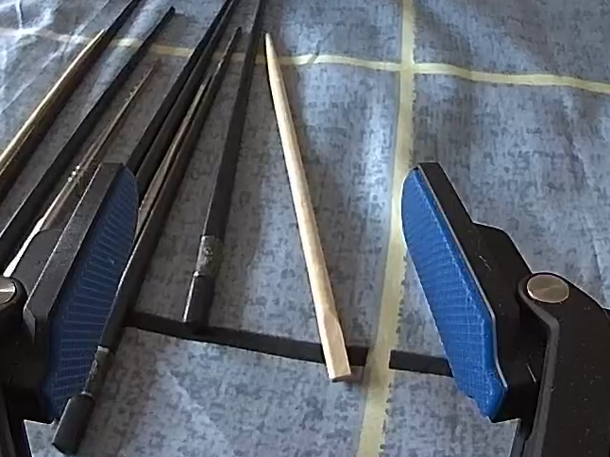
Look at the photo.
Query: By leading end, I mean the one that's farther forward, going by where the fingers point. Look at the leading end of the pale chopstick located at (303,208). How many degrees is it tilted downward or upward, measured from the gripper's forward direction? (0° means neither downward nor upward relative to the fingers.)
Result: 16 degrees up.
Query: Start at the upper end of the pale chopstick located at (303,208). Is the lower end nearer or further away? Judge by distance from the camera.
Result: Nearer.
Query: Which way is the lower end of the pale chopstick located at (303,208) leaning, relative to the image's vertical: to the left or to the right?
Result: Right.
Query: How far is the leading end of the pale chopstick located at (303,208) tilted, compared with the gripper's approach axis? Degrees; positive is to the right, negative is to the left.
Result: -7
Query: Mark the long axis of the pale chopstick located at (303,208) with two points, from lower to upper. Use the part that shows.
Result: (341,381) and (266,34)
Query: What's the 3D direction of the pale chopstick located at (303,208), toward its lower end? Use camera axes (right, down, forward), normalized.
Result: [0.16, 0.76, -0.63]
